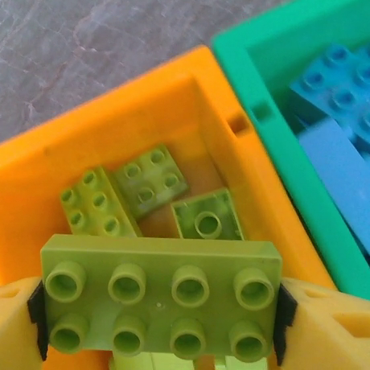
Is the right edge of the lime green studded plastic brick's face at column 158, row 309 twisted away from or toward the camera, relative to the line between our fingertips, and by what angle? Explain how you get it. Normal (right, down, forward): x=0.03, y=0.19, z=-0.98
Line between the fingertips: x=1.00, y=0.00, z=0.07
Result: Toward by 2 degrees
